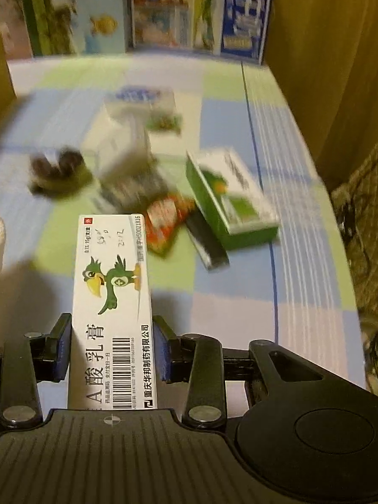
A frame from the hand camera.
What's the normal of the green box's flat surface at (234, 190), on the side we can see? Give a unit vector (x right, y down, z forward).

x=0.12, y=-0.59, z=-0.80

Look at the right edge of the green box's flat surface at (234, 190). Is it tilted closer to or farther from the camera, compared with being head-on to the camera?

farther

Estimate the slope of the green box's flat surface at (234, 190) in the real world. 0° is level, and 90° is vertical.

2°

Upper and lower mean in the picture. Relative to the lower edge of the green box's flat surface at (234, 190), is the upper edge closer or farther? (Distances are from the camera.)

farther

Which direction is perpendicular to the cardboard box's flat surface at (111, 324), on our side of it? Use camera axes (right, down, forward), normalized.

x=0.18, y=-0.55, z=-0.82

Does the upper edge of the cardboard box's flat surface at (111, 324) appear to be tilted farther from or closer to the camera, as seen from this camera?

farther

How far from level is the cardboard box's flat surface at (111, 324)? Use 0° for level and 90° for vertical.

3°

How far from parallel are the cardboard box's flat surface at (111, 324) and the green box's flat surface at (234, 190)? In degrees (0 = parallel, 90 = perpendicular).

4°

